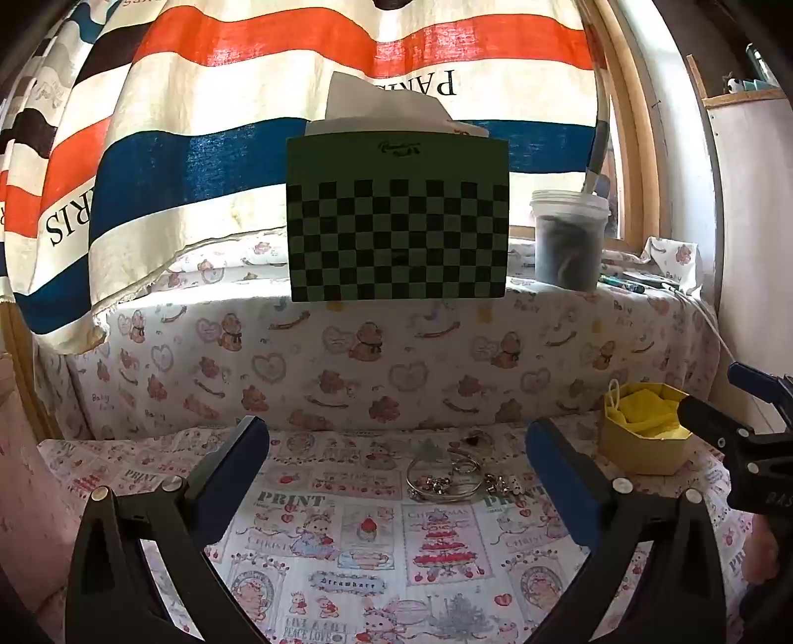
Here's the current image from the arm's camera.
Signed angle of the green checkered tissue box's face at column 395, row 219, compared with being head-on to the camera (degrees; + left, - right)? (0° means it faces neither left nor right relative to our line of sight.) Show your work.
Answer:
Normal (right, down, forward): [0.06, 0.33, -0.94]
Result: -3
